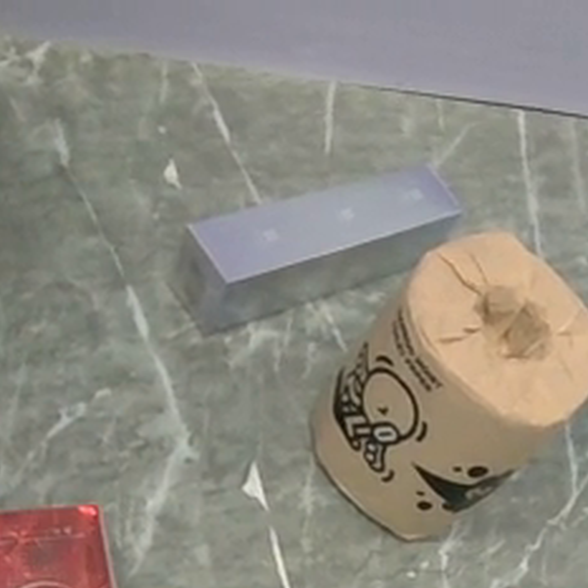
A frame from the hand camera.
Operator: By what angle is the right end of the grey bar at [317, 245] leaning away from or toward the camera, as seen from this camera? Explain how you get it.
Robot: Ends: right [459, 198]; left [178, 292]
Axis, left to right (right, down, forward): [0.78, -0.28, 0.57]
Result: Away by 37 degrees.
